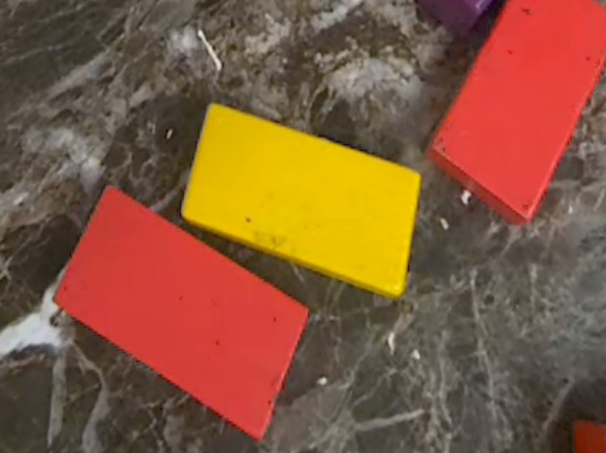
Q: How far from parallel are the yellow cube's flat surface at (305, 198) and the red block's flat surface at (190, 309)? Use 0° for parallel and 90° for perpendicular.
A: 0°
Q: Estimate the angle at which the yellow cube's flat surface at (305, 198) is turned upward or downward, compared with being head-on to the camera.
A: Up by 7°
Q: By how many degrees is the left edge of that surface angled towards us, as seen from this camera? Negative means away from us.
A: 3
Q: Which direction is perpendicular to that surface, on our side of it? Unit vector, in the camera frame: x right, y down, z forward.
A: x=0.04, y=-0.09, z=-0.99
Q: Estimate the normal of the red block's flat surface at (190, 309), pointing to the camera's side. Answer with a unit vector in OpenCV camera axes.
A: x=0.04, y=-0.09, z=-1.00
